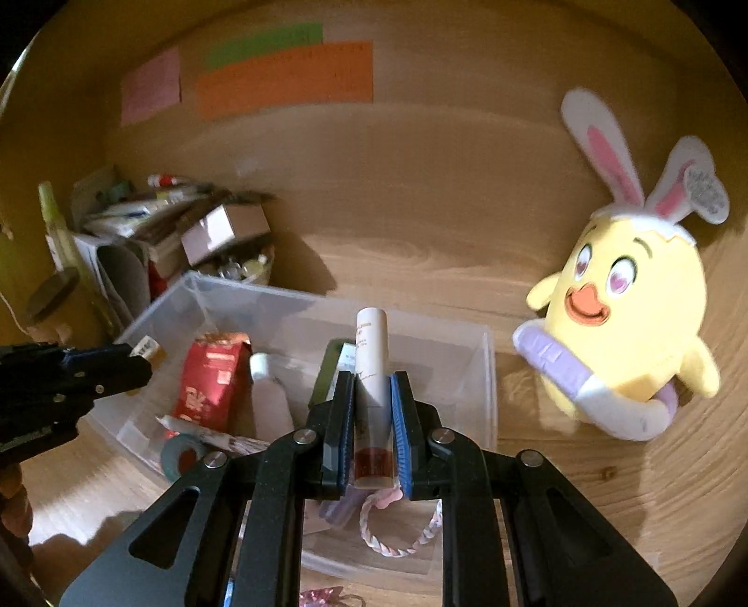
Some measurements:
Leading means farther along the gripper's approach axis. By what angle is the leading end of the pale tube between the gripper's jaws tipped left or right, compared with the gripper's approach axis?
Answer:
left by 1°
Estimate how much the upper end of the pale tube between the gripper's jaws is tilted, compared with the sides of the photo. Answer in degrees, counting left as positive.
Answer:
1
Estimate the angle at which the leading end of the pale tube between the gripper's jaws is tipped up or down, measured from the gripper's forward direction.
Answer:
up by 36°
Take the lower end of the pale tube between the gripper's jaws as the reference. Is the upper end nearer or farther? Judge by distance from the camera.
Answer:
farther
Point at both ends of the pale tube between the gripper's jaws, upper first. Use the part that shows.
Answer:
(370, 307) and (373, 489)
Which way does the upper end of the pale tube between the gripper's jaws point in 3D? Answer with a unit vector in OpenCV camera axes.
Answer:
[-0.02, -0.76, 0.65]
